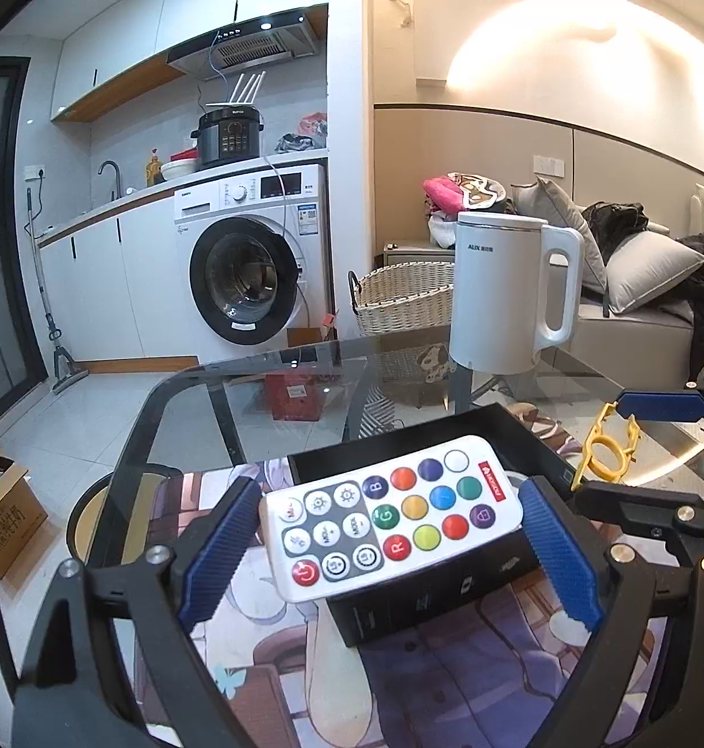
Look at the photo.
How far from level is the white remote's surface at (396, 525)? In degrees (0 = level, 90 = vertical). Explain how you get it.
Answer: Normal (right, down, forward): (-0.07, -0.65, -0.75)
Up: (-0.07, -0.88, -0.46)
Result: 21 degrees.
